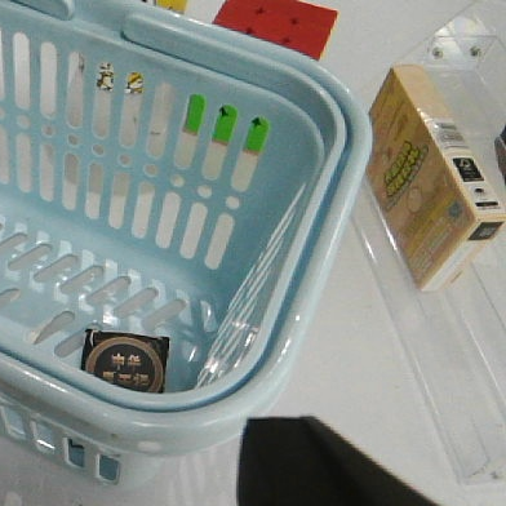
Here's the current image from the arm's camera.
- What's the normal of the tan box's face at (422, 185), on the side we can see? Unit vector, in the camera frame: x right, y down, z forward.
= (-0.94, 0.03, -0.35)
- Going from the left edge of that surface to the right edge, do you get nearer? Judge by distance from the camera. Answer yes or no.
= Yes
